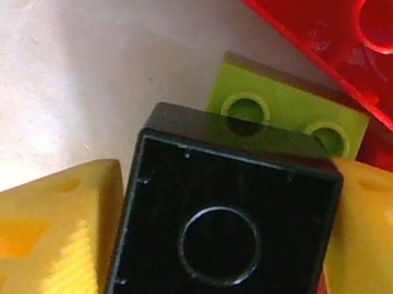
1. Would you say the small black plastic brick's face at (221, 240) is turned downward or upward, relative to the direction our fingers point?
Upward
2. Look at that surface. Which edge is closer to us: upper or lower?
The upper edge
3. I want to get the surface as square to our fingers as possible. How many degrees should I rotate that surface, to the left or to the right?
Turn it to the left by 1°
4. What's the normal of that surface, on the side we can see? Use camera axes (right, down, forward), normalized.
x=-0.02, y=0.30, z=-0.95
